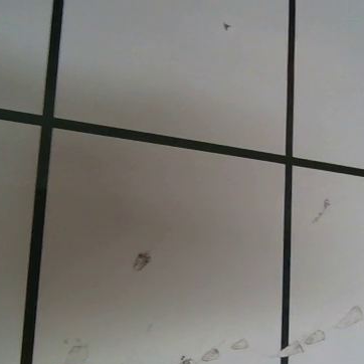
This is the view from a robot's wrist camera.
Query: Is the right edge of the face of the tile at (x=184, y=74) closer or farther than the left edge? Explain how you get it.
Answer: Normal (right, down, forward): x=0.23, y=-0.22, z=-0.95
Result: Farther.
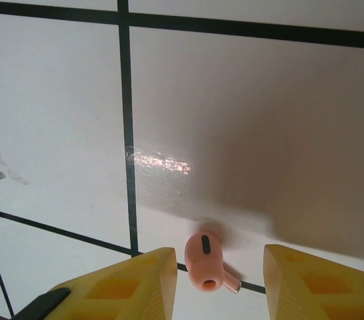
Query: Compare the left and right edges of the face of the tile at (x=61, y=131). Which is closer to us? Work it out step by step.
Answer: Normal (right, down, forward): x=-0.36, y=0.38, z=-0.85
Result: Right.
